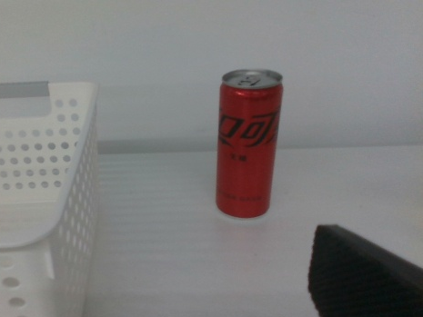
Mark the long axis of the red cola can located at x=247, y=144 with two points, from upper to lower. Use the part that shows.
x=252, y=69 and x=242, y=217
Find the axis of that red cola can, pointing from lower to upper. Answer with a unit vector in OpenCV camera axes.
[0.01, -0.87, -0.50]
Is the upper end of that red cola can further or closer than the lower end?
closer
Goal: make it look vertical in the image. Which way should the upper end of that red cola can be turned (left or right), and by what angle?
turn it 4° left
